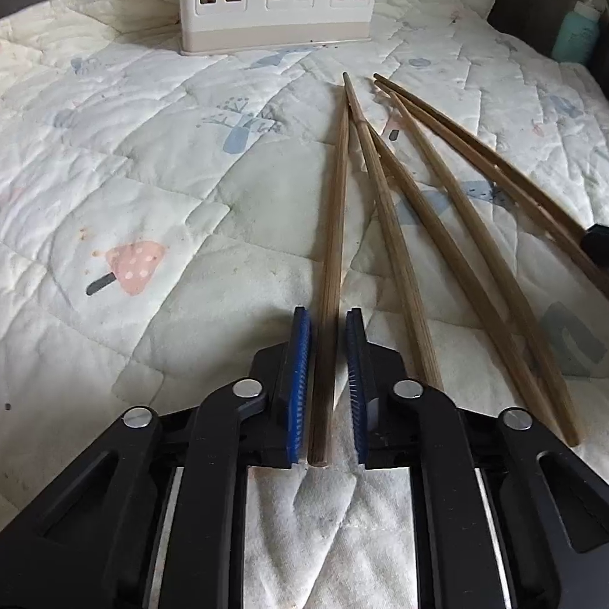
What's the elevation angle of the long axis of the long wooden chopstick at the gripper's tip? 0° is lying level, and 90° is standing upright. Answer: 1°
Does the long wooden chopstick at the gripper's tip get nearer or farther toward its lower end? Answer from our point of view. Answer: nearer
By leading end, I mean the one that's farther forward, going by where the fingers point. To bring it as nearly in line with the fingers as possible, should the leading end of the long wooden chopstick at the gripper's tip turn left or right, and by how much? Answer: turn it 5° left
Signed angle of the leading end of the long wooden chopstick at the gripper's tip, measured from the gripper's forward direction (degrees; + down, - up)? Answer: -34
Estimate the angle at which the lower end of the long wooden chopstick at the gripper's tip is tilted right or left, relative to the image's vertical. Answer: 4° left
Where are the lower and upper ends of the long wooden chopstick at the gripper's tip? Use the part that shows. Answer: (316, 466) and (344, 102)
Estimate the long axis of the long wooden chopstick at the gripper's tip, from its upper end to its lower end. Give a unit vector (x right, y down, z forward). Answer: x=-0.11, y=0.87, z=-0.48
